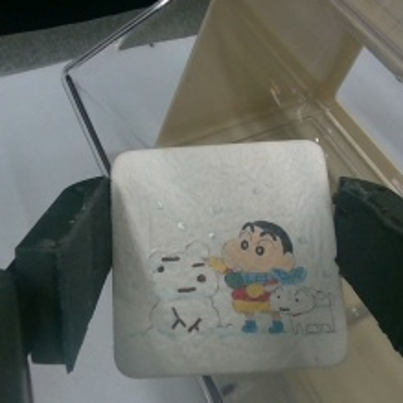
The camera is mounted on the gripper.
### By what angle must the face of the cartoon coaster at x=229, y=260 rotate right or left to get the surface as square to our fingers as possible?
Turn it right by 2 deg

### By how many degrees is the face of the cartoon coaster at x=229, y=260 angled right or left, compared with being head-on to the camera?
Right by 4 deg

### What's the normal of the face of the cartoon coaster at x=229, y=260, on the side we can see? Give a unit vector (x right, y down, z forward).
x=0.00, y=-0.23, z=-0.97

